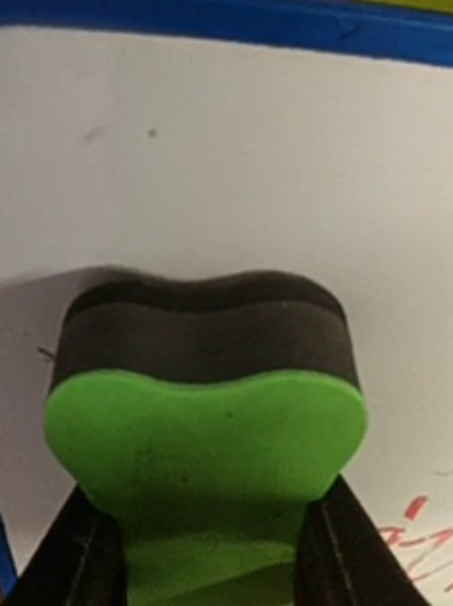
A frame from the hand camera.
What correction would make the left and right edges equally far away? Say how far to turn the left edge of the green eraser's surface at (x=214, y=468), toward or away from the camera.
Turn it 3 degrees away from the camera.

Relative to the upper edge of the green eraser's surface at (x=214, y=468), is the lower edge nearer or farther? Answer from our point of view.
Farther.

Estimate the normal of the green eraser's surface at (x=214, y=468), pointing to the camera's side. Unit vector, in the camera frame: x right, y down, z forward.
(0.05, 0.52, -0.85)

